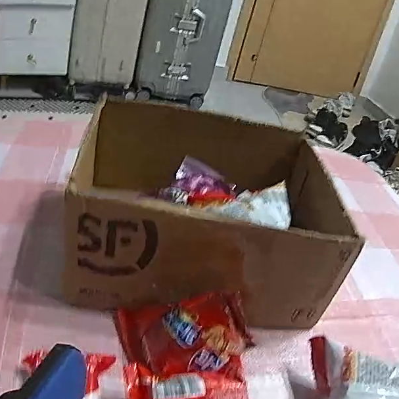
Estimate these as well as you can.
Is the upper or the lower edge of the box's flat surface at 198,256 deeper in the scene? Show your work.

Normal (right, down, forward): (0.01, 0.56, -0.83)
Result: the lower edge

